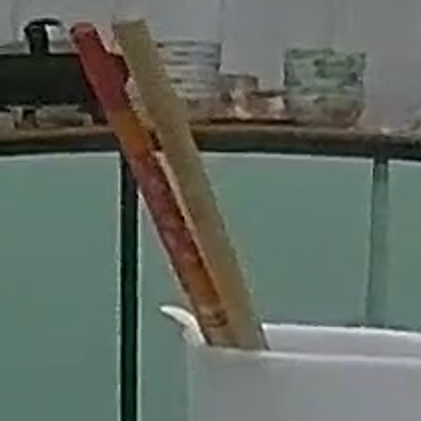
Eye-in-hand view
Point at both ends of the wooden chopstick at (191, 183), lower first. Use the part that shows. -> (256, 351) and (123, 18)
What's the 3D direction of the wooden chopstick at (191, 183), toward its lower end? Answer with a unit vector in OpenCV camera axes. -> (0.31, 0.87, 0.39)
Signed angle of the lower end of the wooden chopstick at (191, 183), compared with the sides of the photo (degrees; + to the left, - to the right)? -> -22
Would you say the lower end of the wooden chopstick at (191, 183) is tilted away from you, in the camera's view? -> yes
